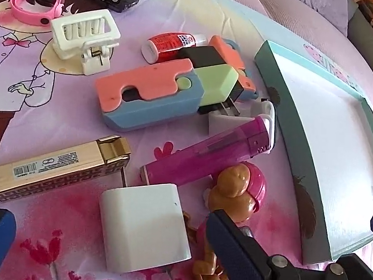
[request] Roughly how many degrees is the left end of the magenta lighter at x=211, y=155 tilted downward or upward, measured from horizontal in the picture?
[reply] down by 22°
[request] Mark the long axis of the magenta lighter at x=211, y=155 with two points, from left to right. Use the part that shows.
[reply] x=142, y=181 and x=277, y=127
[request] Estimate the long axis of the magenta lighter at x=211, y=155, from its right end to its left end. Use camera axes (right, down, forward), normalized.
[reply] (-0.93, 0.37, 0.03)
